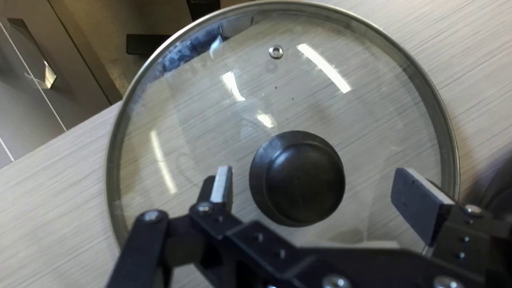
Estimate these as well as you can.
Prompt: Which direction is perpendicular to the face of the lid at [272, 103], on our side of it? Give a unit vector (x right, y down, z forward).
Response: (0.04, -0.04, -1.00)

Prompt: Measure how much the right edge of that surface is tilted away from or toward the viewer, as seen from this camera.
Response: 6 deg away

